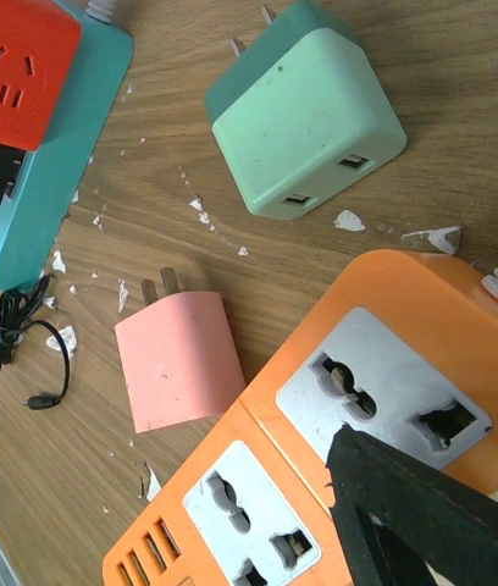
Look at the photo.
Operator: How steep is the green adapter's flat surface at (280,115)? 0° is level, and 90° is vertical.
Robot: 3°
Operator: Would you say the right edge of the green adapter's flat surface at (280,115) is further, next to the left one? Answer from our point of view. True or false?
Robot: false
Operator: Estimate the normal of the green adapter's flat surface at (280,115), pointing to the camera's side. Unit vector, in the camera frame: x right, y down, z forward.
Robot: (-0.59, 0.02, -0.80)
